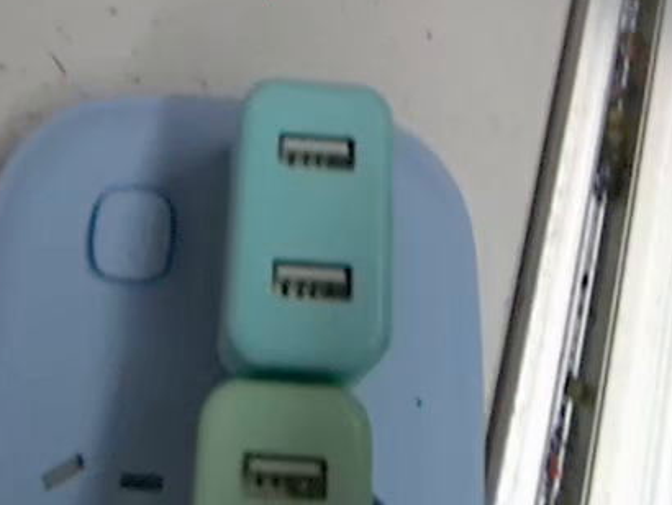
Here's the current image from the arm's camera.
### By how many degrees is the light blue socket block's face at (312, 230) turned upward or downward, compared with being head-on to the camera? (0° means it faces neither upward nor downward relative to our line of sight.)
up by 8 degrees

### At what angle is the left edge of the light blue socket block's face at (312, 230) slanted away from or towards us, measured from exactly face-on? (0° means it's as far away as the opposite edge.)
towards by 5 degrees

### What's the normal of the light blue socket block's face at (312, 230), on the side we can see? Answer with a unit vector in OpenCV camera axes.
(0.10, -0.12, -0.99)

